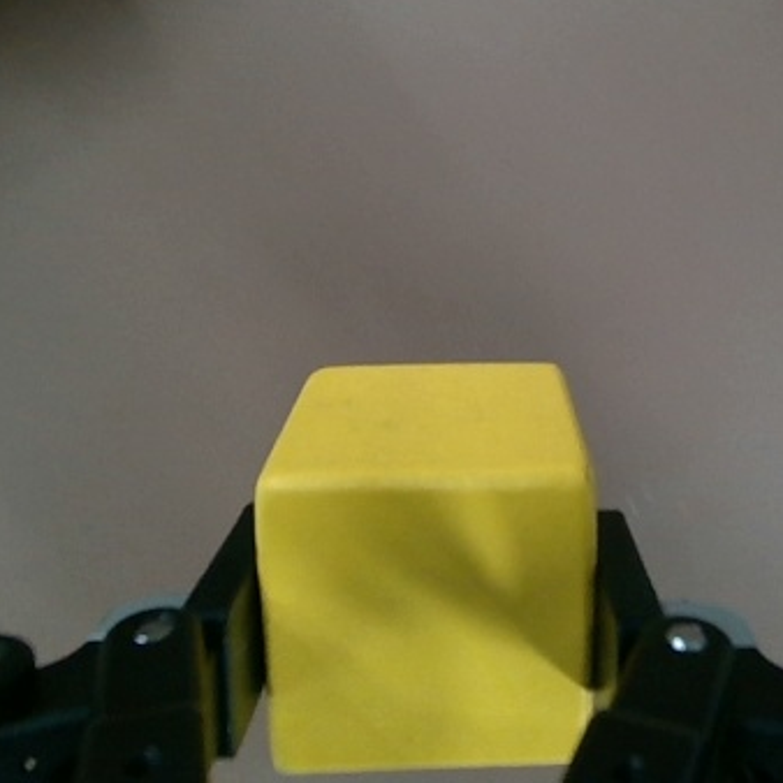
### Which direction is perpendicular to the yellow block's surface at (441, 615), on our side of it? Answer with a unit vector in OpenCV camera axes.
x=-0.06, y=0.32, z=-0.95

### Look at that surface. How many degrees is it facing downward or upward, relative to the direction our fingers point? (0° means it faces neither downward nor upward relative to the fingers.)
down by 2 deg

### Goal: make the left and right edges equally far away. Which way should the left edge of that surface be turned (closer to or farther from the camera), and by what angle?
0 deg

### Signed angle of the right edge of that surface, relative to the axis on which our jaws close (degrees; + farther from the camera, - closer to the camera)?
3

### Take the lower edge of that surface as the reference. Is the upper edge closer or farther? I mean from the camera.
closer

